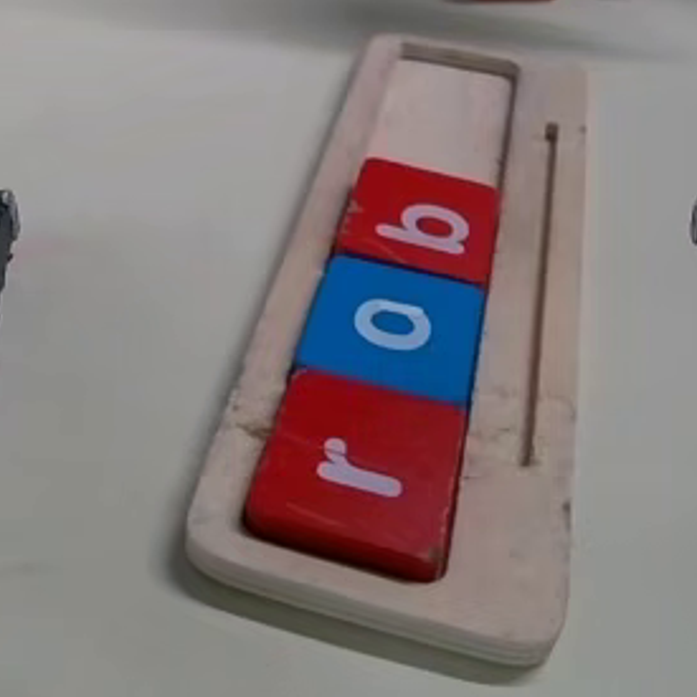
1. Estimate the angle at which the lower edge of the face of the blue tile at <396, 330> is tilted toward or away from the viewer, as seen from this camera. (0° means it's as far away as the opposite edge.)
Toward by 44 deg.
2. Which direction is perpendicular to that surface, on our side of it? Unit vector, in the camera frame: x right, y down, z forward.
x=0.13, y=-0.67, z=-0.73
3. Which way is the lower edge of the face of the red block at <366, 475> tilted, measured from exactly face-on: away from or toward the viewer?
Toward.
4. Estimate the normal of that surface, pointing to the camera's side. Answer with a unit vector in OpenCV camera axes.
x=0.13, y=-0.66, z=-0.74
